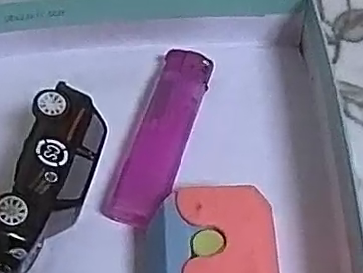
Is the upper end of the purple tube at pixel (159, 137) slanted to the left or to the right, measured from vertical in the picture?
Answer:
right
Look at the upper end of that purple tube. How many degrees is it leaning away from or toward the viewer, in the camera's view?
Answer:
33 degrees away
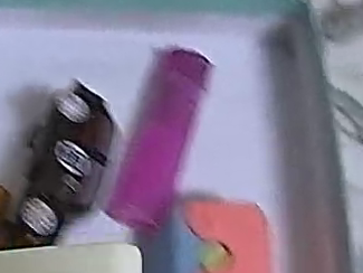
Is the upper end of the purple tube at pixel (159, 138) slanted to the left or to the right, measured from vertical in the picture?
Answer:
right
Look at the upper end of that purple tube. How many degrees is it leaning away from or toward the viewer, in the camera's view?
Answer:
31 degrees away
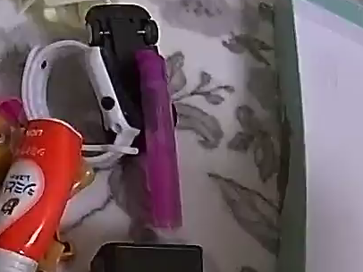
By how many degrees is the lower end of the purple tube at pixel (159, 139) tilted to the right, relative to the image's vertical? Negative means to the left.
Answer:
5
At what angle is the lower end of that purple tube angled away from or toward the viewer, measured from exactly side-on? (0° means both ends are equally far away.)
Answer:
11 degrees toward
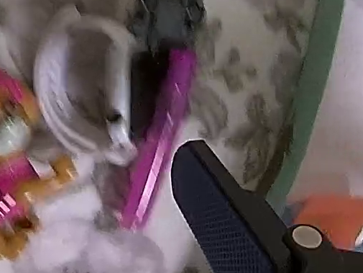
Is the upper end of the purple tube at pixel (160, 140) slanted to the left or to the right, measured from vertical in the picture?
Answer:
right
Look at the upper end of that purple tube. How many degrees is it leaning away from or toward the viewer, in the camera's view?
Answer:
11 degrees toward
